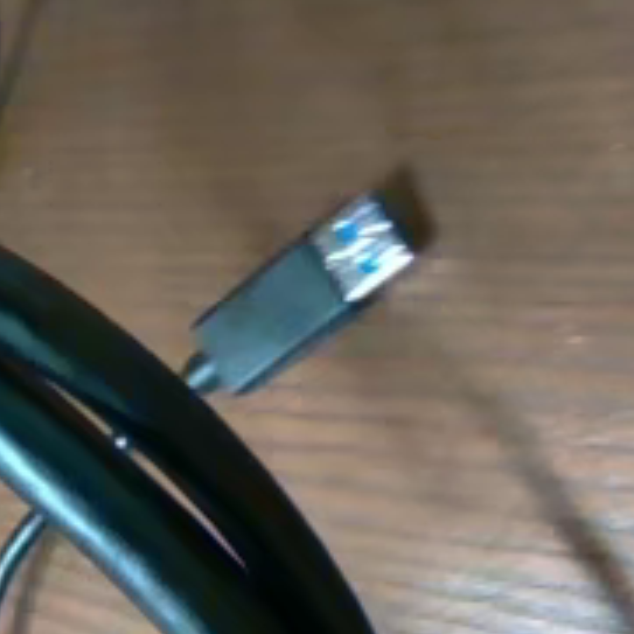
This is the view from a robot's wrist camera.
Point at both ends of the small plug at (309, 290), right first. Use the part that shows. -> (430, 197) and (188, 384)
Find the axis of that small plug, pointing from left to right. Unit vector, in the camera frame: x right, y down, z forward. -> x=0.74, y=-0.56, z=-0.36
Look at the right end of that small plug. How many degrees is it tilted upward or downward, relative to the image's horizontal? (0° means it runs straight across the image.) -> 38 deg up
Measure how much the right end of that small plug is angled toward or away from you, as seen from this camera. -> 21 deg toward
